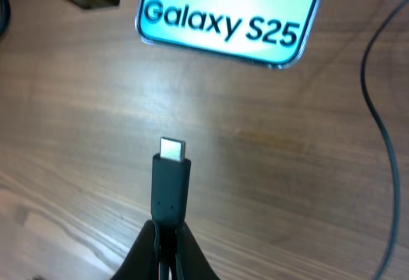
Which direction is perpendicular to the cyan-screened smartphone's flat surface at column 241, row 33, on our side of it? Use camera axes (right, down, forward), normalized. (-0.10, 0.08, -0.99)
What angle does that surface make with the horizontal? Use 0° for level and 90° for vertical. 16°
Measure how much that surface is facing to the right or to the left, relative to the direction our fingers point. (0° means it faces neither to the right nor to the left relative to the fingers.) 15° left
